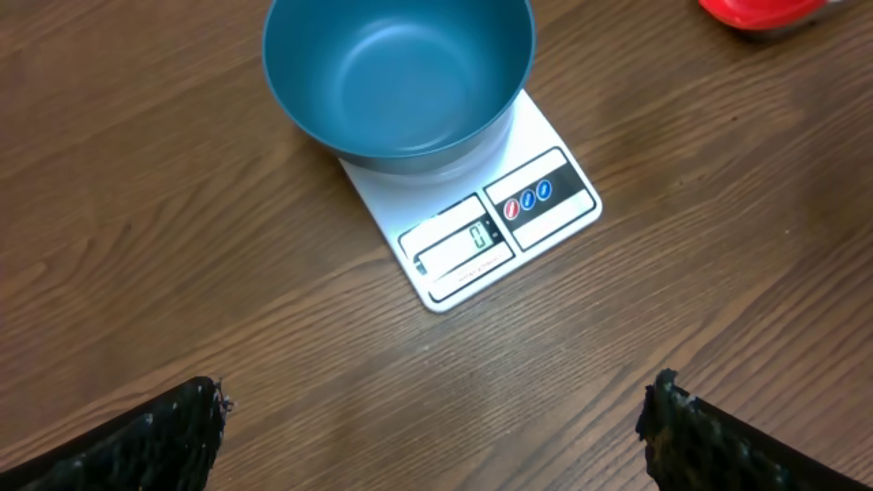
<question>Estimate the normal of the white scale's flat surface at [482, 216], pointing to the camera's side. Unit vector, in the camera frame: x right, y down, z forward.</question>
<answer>x=0.03, y=-0.17, z=-0.99</answer>
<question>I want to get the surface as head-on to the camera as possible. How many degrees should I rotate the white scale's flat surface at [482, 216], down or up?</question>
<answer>turn it 13 degrees down</answer>
